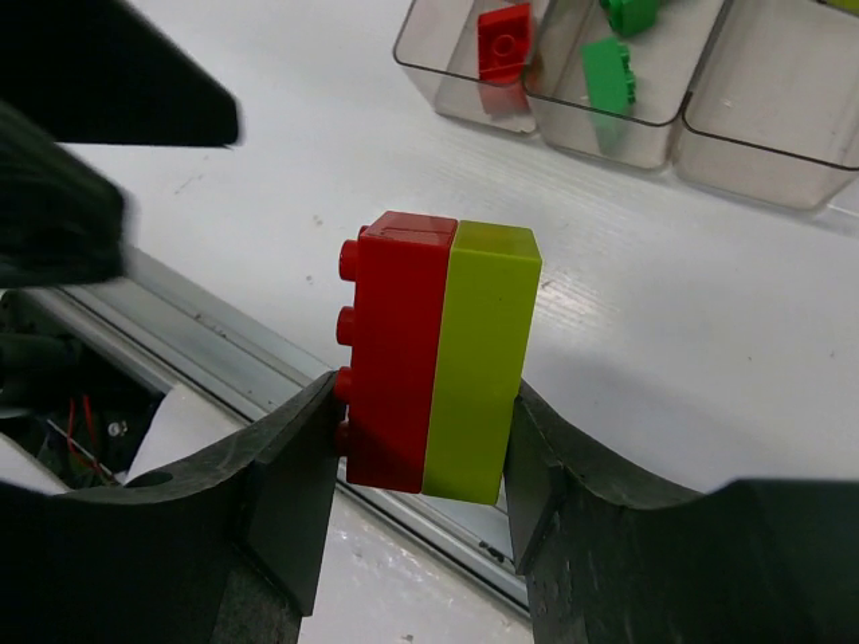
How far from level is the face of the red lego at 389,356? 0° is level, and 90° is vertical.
26°
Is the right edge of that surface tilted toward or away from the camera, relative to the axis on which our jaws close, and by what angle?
7° toward
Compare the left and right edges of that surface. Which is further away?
left
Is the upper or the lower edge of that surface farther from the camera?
lower
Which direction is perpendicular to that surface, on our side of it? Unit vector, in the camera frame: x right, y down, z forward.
(-0.15, 0.31, -0.94)
